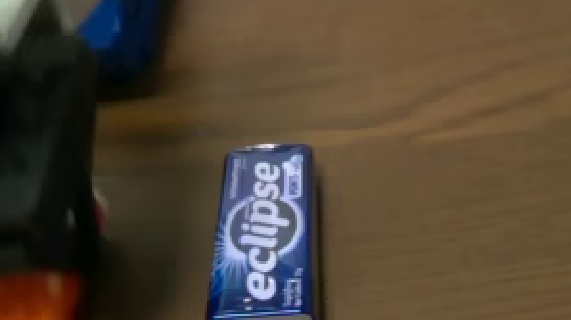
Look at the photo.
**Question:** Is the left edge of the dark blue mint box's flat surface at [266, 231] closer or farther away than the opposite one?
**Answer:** farther away

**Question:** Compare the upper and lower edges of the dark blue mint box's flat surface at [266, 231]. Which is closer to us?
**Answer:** lower

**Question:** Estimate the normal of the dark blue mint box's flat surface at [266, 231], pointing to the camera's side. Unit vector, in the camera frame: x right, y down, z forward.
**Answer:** (-0.12, -0.63, -0.77)

